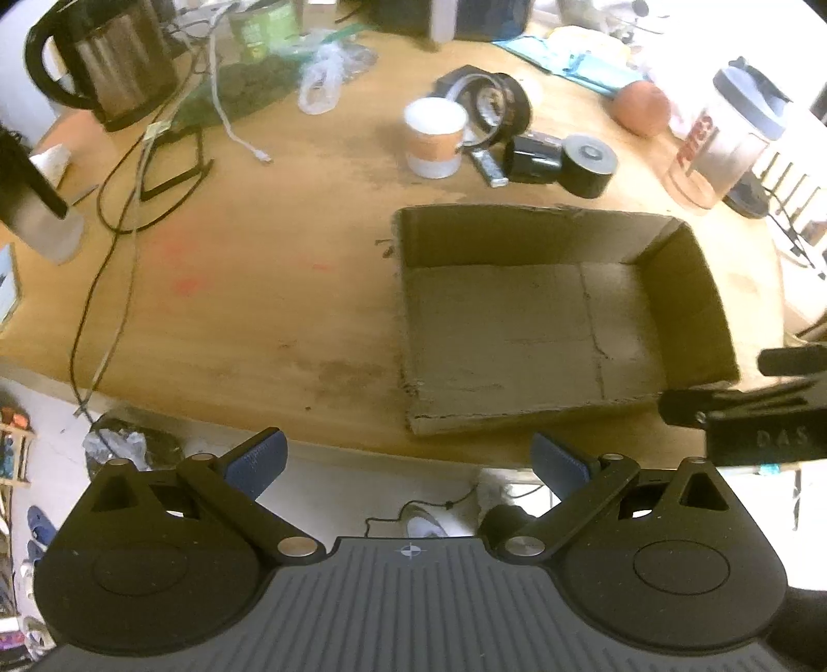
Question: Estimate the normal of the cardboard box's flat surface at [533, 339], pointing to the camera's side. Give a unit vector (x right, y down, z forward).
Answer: x=0.01, y=-0.33, z=-0.94

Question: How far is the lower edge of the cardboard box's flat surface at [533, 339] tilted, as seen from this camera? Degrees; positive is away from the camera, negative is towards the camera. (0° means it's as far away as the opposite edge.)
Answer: -20

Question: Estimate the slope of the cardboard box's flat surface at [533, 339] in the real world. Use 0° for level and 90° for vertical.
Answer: 1°.

